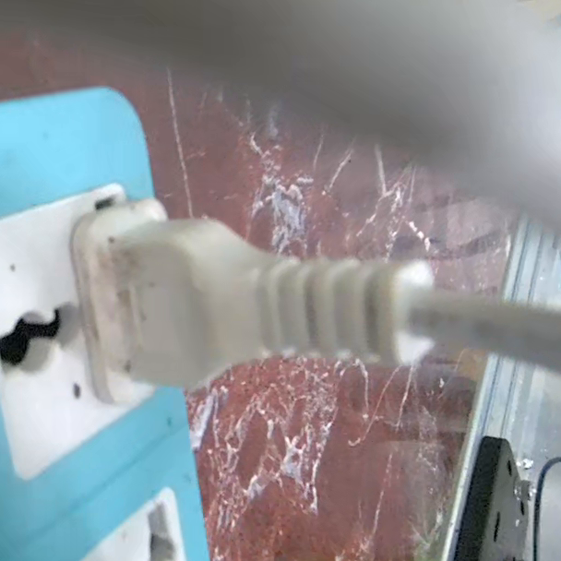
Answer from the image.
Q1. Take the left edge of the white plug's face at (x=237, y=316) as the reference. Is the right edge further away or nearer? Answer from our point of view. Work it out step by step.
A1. Normal (right, down, forward): x=-0.32, y=0.24, z=-0.91
Result: Nearer.

